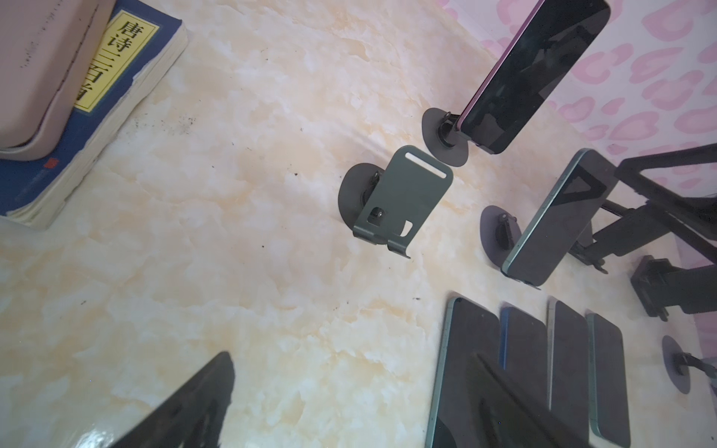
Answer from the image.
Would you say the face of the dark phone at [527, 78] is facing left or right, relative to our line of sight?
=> right
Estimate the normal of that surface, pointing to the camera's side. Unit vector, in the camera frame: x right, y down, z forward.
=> (0.09, 0.58, -0.81)
